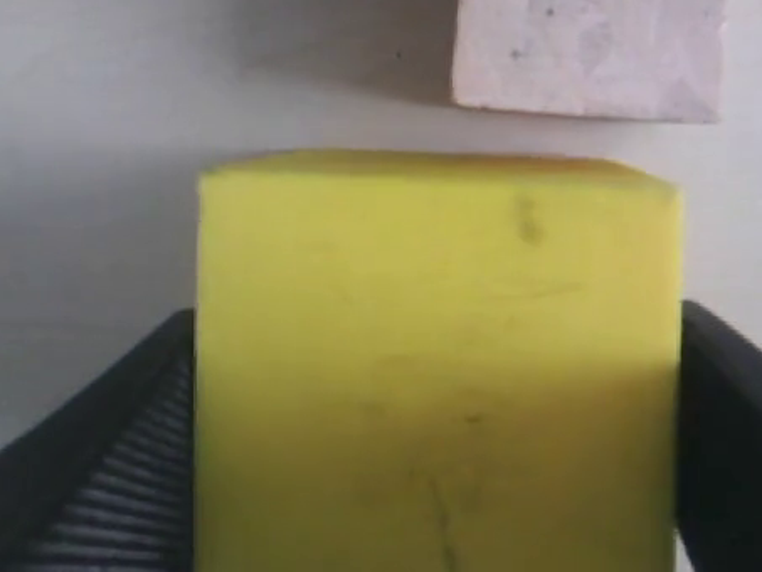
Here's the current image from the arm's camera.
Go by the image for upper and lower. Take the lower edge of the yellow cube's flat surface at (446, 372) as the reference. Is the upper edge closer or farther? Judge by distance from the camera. closer
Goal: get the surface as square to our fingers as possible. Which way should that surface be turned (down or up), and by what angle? turn it 19° down
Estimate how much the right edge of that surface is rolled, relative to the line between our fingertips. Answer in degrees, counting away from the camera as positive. -2
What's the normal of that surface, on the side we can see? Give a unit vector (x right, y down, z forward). x=-0.07, y=0.21, z=-0.98
